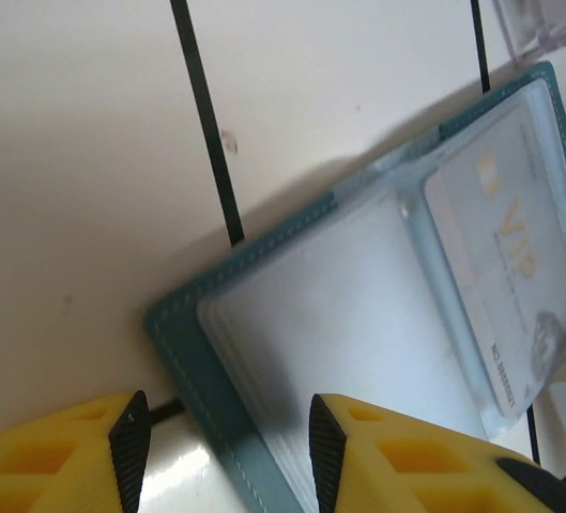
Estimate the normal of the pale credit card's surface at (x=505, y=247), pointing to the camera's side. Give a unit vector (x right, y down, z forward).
x=0.54, y=-0.02, z=-0.84
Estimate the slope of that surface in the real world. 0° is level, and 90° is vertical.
4°
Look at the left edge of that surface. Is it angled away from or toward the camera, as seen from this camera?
Toward the camera
